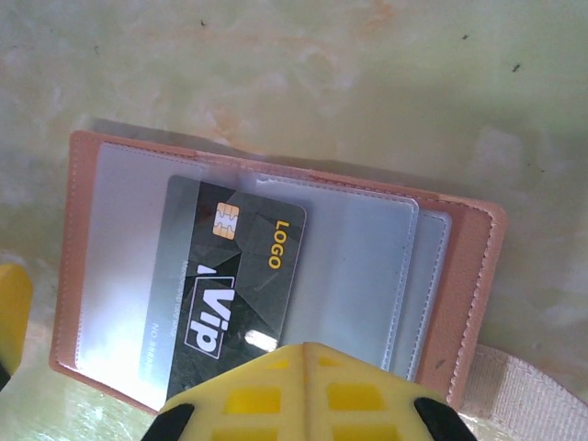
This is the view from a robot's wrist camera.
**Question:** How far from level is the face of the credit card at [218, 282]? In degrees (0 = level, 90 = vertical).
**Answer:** 0 deg

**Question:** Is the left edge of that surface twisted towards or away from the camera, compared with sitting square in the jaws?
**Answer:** away

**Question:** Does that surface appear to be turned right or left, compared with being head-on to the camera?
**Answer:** left

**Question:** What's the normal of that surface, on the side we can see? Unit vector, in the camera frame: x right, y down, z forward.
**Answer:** (-0.34, 0.03, -0.94)

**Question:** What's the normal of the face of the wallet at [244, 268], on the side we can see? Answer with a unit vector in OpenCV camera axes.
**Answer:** (-0.30, 0.05, -0.95)

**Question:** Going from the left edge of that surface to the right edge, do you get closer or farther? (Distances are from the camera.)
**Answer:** closer

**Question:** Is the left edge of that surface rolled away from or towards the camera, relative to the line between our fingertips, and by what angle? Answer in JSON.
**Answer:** {"direction": "away", "degrees": 17}

